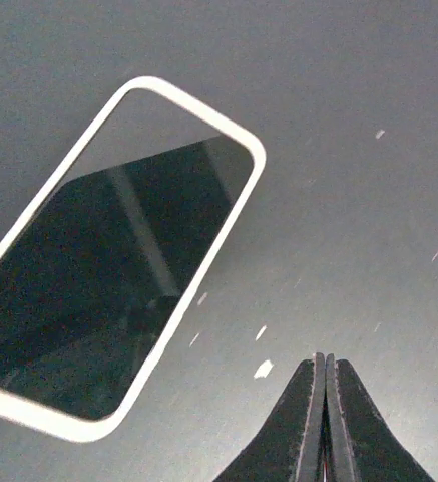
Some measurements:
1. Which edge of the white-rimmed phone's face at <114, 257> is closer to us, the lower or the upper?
Lower
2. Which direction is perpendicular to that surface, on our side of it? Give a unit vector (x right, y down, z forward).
[0.12, -0.20, -0.97]
